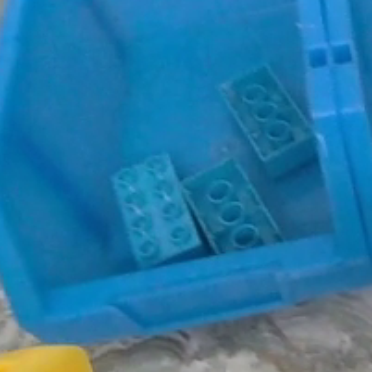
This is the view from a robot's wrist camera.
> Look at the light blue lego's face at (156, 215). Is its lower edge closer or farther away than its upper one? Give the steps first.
Normal (right, down, forward): [-0.33, -0.52, -0.79]
Result: Closer.
